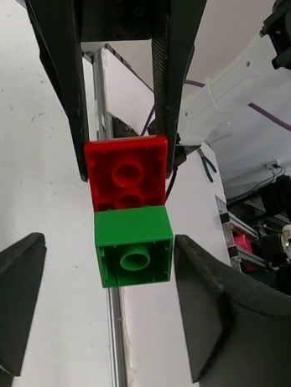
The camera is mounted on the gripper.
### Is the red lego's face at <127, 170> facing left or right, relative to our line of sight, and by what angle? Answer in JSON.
{"direction": "right", "degrees": 7}

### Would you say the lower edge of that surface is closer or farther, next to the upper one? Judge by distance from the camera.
Farther

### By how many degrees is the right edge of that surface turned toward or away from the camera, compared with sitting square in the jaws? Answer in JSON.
{"direction": "away", "degrees": 5}

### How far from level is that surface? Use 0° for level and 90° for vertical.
74 deg

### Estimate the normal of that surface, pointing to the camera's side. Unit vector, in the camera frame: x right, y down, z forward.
[0.14, 0.60, -0.79]

